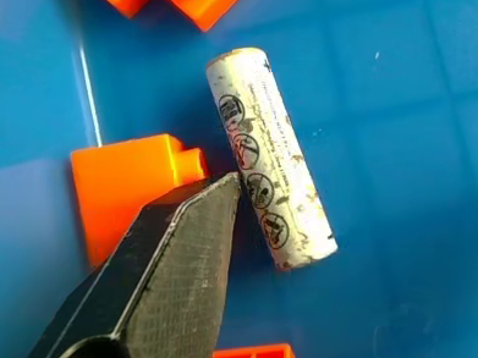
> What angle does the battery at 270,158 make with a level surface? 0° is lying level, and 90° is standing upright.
4°
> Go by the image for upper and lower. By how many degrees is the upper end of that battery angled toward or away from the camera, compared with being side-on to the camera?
away by 4°
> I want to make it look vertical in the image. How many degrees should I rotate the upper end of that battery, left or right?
turn it right by 20°
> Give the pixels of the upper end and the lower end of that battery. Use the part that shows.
231,50 and 309,264
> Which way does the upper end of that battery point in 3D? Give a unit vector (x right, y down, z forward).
(-0.34, -0.94, 0.05)
